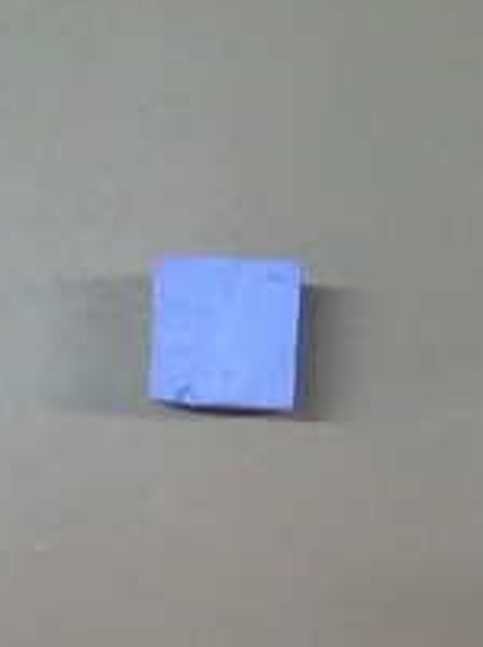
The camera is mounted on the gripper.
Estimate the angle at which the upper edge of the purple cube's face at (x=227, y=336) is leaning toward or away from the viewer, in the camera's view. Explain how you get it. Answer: Normal (right, down, forward): x=-0.03, y=-0.07, z=-1.00
Result: 4° away from the viewer.
